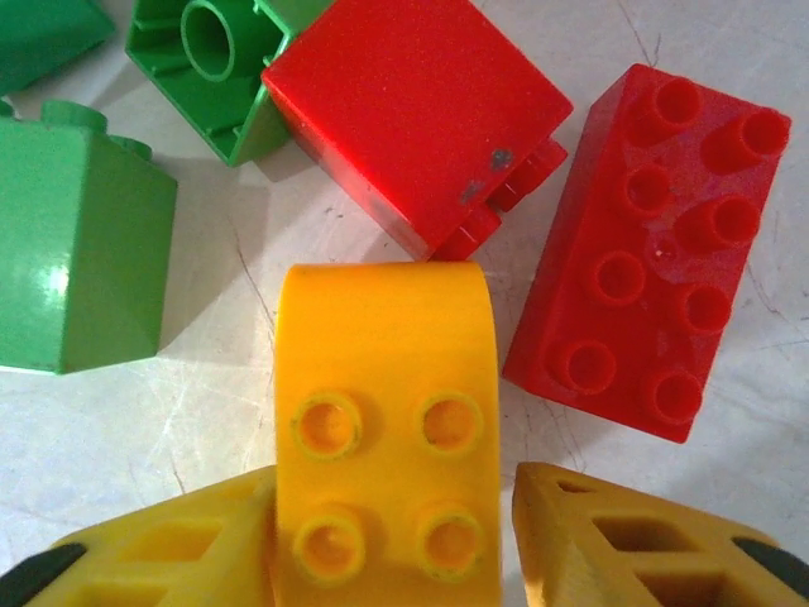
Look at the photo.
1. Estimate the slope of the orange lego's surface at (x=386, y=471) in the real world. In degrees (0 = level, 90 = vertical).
2°
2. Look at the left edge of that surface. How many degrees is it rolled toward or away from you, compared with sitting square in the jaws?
1° toward
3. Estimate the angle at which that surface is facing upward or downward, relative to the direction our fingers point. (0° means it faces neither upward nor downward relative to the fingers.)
28° up
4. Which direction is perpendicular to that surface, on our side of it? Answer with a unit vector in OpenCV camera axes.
(0.02, -0.04, -1.00)
